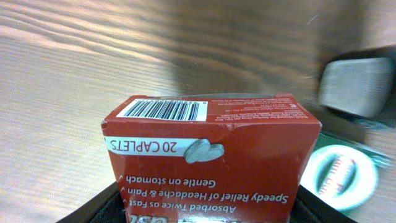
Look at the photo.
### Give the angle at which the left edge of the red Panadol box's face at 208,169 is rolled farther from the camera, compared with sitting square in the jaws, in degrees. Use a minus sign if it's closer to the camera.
1

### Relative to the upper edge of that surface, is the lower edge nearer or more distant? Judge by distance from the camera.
more distant

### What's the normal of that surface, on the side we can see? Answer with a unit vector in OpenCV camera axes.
[-0.03, 0.36, -0.93]

